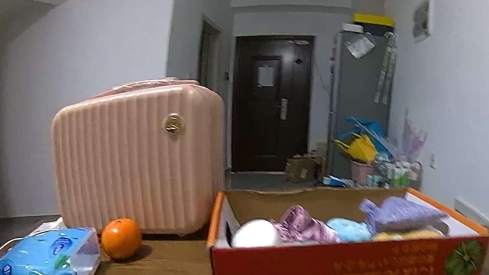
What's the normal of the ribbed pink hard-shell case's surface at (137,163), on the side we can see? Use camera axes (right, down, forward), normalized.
x=-0.15, y=0.07, z=-0.99
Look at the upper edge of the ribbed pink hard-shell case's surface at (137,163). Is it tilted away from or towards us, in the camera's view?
towards
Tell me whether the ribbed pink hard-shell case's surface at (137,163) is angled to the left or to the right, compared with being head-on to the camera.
left
